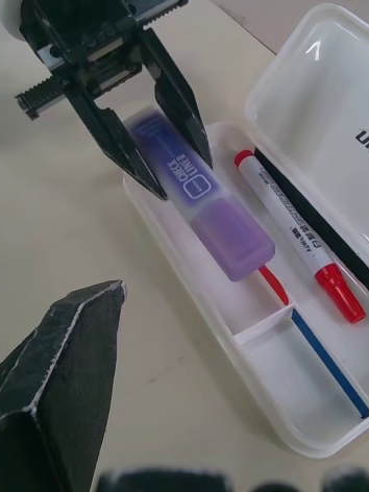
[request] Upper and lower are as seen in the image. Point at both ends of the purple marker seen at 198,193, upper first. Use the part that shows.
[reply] 137,112 and 255,270
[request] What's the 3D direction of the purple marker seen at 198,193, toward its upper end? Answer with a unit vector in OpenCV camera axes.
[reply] (-0.52, -0.75, 0.41)
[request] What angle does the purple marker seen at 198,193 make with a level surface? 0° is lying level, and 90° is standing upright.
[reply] 6°
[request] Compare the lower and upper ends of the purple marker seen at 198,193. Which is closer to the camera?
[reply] lower
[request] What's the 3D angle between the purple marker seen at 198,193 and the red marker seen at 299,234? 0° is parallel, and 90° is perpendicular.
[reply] 10°
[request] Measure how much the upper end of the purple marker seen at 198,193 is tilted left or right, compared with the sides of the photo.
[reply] 37° left
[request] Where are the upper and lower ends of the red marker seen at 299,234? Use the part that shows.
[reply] 240,152 and 360,320
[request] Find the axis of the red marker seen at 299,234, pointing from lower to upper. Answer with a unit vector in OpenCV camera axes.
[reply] (-0.39, -0.75, 0.53)
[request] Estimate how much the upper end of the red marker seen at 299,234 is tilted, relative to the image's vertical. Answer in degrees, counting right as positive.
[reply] -35
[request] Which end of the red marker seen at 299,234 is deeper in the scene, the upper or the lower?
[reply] upper
